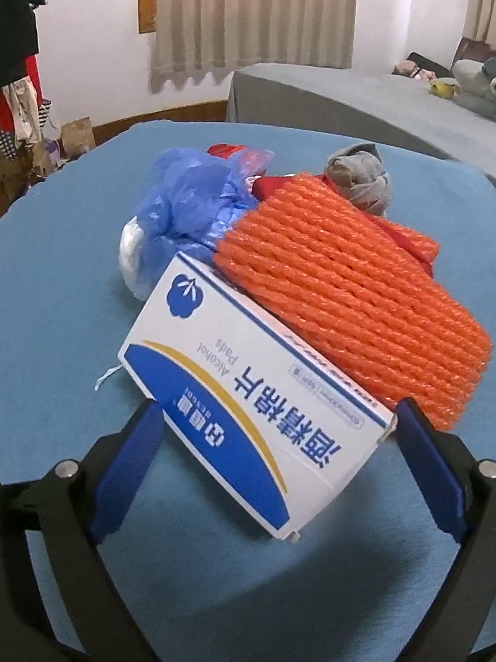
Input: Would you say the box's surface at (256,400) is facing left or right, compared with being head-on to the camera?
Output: left
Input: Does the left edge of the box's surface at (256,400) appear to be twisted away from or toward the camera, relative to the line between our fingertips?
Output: away from the camera
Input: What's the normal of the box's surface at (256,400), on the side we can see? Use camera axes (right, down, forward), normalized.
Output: [-0.35, -0.18, -0.92]
